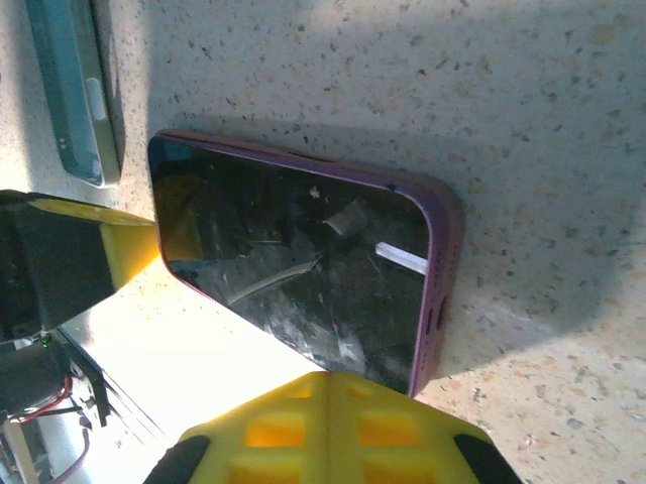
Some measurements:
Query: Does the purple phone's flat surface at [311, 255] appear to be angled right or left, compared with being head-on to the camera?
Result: Left.
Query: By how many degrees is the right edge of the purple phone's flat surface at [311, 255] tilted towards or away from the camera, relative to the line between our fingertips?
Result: Towards the camera by 41°.
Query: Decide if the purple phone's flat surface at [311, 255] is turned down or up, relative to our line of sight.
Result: Down.
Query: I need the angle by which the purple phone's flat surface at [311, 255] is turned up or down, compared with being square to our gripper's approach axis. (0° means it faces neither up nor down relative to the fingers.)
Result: Up by 5°.
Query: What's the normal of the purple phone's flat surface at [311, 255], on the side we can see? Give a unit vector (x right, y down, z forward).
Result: [-0.66, 0.27, -0.70]
